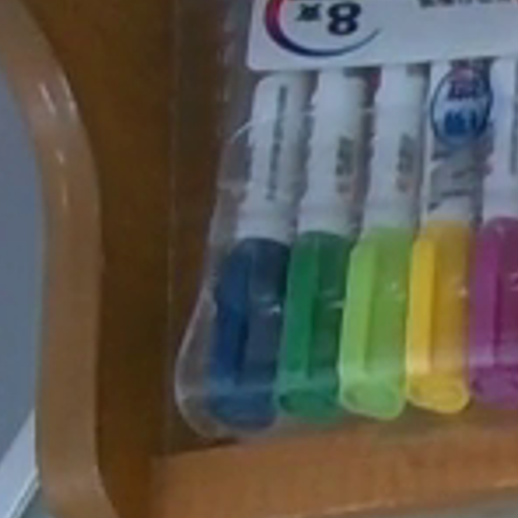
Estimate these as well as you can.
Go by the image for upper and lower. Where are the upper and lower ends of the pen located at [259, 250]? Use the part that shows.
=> [287, 70] and [231, 428]
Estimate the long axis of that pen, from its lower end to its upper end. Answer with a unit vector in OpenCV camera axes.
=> x=0.14, y=-0.84, z=0.52
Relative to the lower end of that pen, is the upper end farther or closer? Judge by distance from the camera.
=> farther
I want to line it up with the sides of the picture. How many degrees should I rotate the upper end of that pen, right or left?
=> turn it left by 9°
